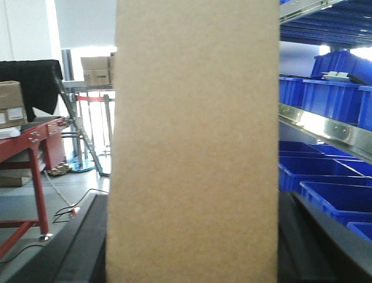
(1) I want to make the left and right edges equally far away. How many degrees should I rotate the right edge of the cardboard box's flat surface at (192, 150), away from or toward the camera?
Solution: Turn it toward the camera by 3°.
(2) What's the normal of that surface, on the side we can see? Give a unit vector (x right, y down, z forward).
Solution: x=0.02, y=0.00, z=-1.00
